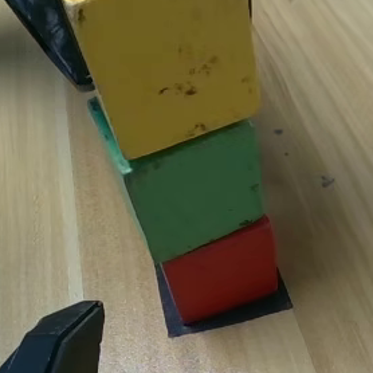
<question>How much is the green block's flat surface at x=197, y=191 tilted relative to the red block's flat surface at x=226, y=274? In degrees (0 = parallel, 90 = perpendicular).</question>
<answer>3 degrees</answer>
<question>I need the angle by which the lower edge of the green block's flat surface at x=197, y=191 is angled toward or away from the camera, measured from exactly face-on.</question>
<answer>37 degrees away from the camera</answer>
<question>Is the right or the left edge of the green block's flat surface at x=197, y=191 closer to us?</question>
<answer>the left edge</answer>
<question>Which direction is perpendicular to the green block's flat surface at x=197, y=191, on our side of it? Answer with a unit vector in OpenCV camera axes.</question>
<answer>(0.32, 0.56, -0.77)</answer>
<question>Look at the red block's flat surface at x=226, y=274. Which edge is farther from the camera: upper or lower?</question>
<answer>the lower edge</answer>
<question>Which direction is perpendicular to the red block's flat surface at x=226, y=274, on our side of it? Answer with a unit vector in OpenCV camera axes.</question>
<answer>(0.26, 0.58, -0.77)</answer>
